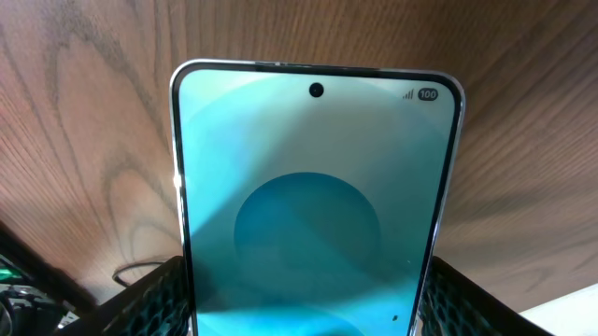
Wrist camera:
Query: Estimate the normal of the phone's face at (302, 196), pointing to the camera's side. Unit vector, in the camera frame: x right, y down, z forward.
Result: (-0.03, 0.32, -0.95)
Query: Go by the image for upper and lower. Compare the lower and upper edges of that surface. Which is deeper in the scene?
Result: Lower.
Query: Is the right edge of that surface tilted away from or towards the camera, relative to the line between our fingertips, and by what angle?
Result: Towards by 1 degree.
